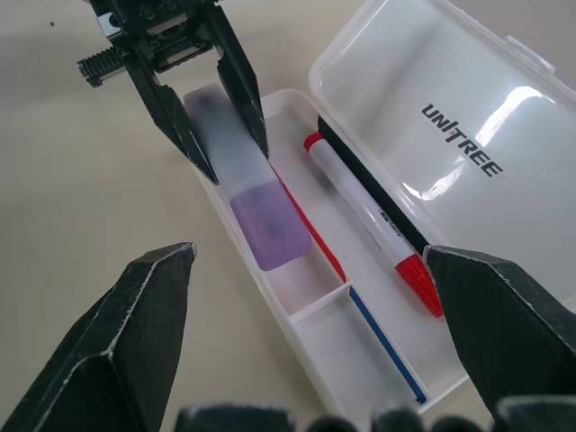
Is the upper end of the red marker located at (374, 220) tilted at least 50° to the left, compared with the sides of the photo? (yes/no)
No

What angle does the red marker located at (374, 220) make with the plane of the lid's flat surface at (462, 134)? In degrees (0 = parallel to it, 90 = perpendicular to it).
3°

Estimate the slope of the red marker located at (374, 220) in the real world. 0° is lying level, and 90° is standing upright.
2°

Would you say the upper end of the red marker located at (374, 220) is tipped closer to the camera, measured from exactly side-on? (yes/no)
No

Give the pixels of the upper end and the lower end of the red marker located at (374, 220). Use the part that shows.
(310, 135) and (444, 313)

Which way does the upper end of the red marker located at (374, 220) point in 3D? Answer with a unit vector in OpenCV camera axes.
x=-0.46, y=-0.76, z=0.46

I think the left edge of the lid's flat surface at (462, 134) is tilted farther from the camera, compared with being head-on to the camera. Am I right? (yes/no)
Yes

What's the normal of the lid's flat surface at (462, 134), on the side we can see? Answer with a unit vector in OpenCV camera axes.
x=-0.61, y=-0.04, z=-0.79

